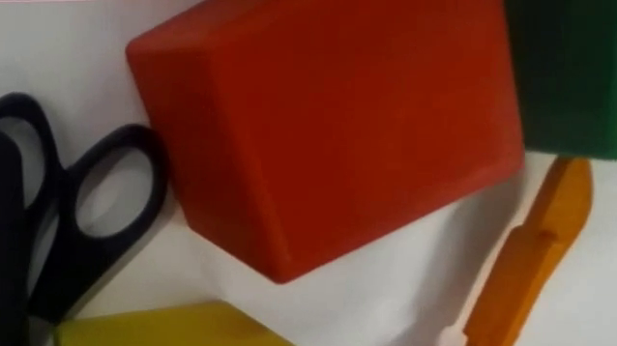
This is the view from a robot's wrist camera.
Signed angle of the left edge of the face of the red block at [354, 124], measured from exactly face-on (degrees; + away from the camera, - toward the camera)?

-30

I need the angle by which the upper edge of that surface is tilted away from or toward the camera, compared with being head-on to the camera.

7° toward

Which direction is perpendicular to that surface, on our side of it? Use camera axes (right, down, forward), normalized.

(0.45, 0.16, -0.88)

